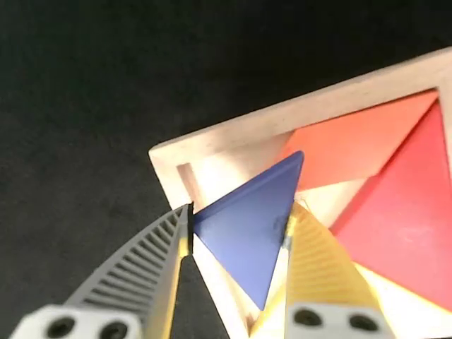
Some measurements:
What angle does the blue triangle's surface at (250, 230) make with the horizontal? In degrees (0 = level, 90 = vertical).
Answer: 12 degrees
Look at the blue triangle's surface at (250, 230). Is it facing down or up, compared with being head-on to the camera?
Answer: Down
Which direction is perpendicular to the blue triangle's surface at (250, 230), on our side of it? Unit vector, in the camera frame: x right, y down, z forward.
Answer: (0.02, 0.43, -0.90)
